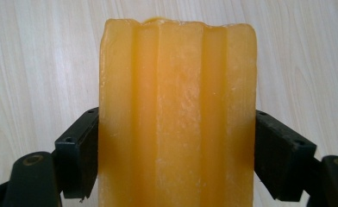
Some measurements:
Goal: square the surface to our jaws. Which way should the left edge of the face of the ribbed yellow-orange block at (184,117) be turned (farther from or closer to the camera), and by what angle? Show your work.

Normal (right, down, forward): x=0.06, y=0.00, z=-1.00
Line between the fingertips: x=1.00, y=0.01, z=0.08
Result: turn it closer to the camera by 1 deg

